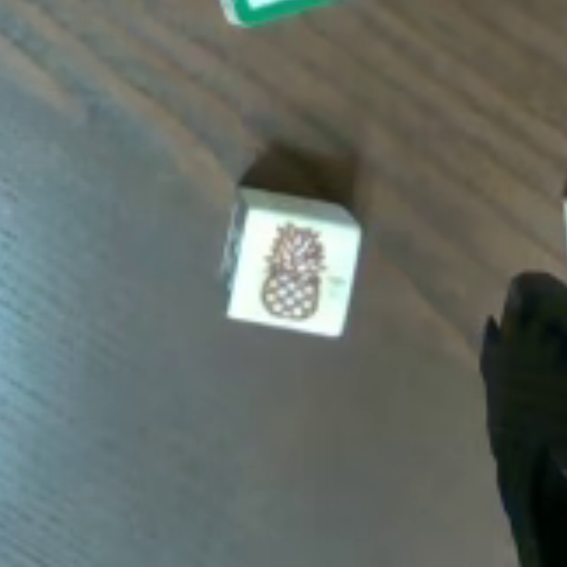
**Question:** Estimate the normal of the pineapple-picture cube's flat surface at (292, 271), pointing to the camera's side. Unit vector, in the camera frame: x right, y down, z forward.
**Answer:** [0.12, 0.26, -0.96]

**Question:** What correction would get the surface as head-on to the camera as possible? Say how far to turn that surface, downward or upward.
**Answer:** Turn it up by 15°.

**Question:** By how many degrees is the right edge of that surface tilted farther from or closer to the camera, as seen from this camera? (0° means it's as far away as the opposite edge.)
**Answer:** Farther by 7°.

